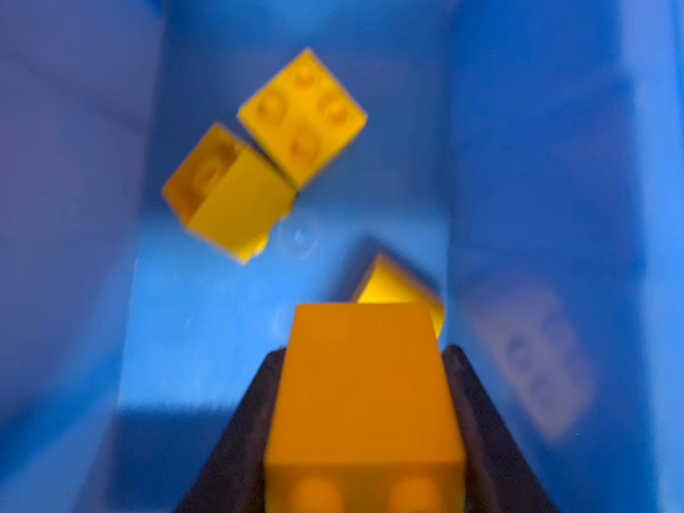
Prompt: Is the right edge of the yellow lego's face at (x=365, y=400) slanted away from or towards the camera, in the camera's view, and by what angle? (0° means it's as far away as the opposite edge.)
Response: away by 3 degrees

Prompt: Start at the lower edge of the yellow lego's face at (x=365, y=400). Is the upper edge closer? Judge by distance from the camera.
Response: nope

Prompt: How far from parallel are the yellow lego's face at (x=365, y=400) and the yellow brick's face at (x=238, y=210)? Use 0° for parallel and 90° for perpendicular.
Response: 78 degrees

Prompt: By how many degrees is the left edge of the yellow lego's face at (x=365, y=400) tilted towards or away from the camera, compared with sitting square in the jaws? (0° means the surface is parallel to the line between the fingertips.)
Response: towards by 2 degrees

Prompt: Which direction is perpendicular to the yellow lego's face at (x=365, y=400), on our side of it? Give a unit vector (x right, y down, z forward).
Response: x=0.02, y=-0.86, z=-0.51

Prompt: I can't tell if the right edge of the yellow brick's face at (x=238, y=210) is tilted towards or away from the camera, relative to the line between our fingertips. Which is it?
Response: away

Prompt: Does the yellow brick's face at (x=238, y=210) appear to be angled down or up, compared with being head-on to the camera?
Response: down

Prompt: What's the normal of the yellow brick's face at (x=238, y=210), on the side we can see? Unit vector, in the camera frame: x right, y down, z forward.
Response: x=0.14, y=0.31, z=-0.94

